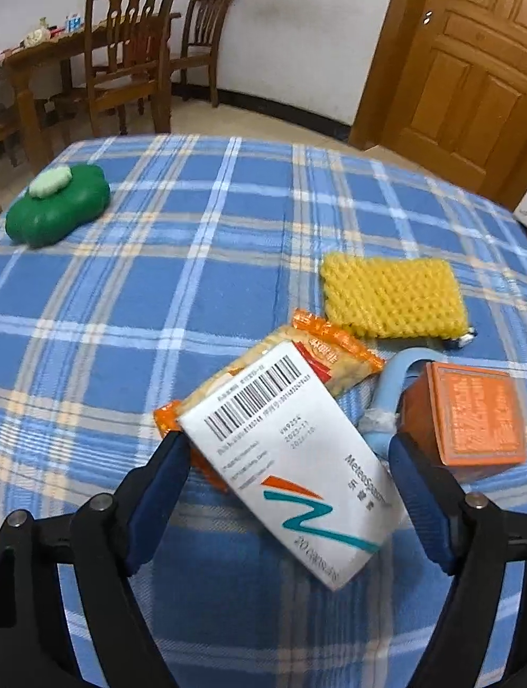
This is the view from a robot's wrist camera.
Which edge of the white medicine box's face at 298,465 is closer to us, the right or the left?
The left edge.

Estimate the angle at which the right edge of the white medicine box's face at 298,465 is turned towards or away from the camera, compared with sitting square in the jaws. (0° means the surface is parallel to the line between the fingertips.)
Away from the camera by 16 deg.

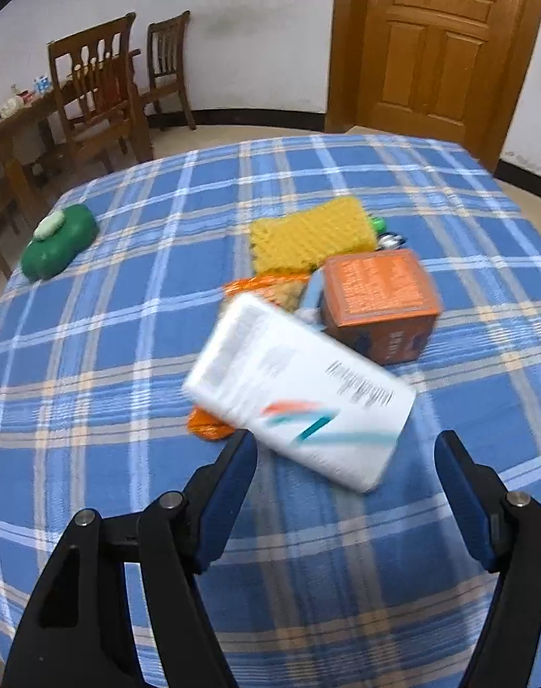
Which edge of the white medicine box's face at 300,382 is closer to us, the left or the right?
The left edge.

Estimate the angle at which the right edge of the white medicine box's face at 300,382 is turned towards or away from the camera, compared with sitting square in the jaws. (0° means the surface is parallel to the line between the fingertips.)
Away from the camera by 22 deg.

